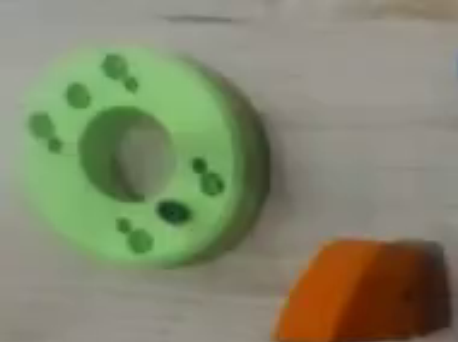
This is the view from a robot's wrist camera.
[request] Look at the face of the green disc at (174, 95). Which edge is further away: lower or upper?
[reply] The upper edge
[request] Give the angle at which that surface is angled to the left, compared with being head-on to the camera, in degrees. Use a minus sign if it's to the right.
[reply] 32
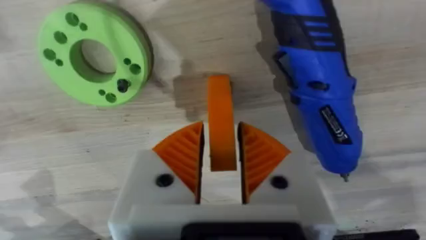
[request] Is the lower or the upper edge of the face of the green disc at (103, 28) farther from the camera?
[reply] The lower edge
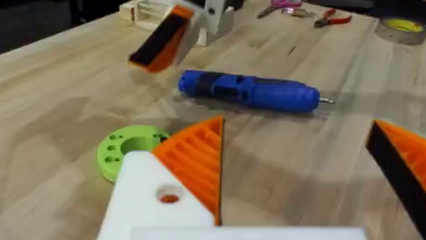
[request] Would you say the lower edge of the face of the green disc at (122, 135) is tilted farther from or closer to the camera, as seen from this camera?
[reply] Closer to the camera
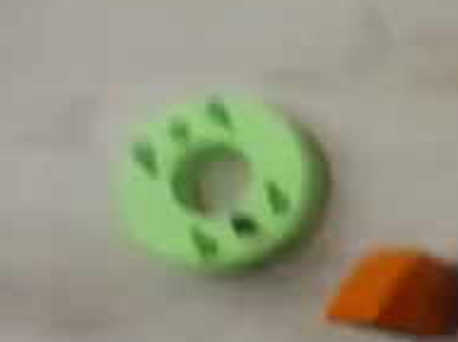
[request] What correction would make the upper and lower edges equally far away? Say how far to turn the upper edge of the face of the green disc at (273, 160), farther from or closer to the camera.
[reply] Turn it 19 deg closer to the camera
